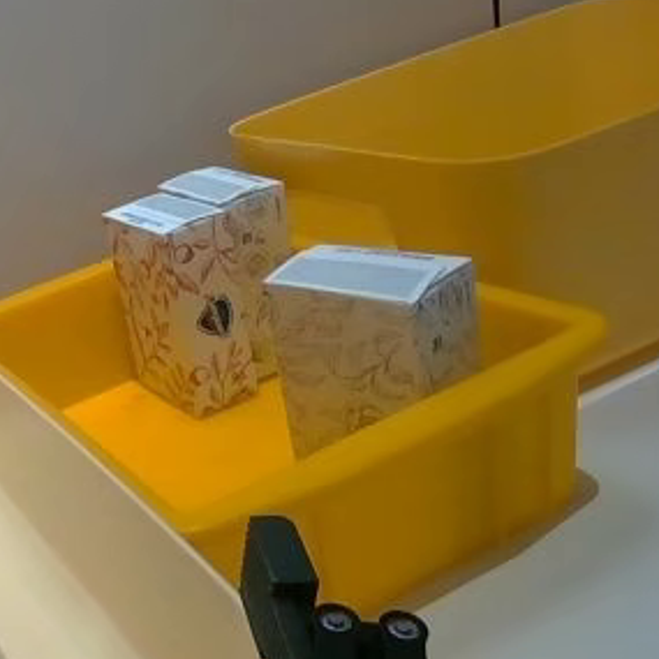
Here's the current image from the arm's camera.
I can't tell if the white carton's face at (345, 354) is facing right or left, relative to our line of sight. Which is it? left
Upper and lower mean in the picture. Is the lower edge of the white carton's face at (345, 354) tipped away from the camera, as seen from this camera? yes
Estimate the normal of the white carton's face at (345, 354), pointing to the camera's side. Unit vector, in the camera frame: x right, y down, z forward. (-0.58, 0.45, -0.68)
